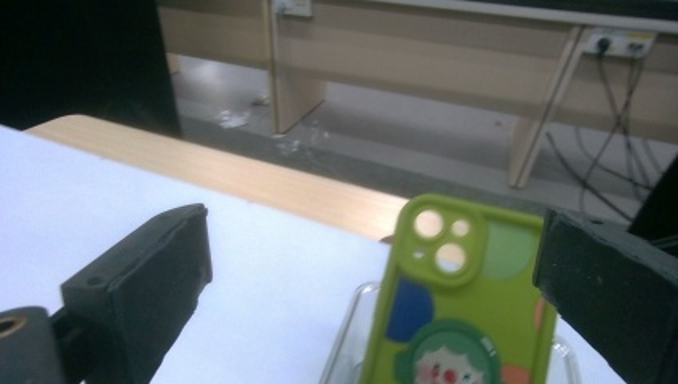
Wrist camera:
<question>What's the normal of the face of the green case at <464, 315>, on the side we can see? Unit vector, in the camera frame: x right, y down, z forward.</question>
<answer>(-0.18, -0.22, -0.96)</answer>
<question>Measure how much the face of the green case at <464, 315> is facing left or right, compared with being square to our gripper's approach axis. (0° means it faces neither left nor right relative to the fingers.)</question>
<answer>12° left</answer>
